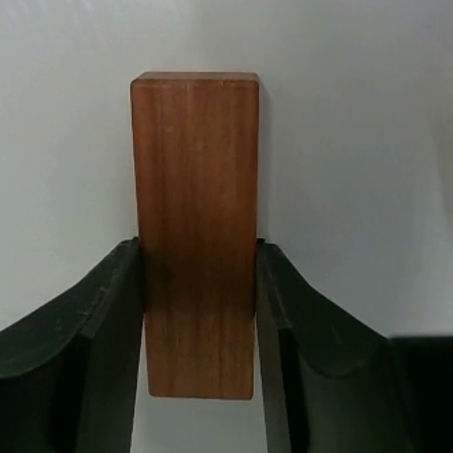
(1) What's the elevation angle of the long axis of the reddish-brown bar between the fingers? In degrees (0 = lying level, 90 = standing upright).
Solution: 0°
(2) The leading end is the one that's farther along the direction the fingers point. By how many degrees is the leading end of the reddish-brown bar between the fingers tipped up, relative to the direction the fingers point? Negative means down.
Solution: 60
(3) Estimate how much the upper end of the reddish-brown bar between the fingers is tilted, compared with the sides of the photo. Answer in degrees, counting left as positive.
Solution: 2
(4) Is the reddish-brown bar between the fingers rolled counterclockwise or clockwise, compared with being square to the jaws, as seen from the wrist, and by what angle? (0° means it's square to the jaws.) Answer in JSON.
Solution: {"direction": "none", "degrees": 0}
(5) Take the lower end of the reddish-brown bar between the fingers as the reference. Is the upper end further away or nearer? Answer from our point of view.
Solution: nearer
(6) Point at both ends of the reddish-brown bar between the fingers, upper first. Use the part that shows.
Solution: (x=193, y=72) and (x=203, y=400)
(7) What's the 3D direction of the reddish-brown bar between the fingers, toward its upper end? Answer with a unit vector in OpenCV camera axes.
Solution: (-0.01, -0.91, -0.40)
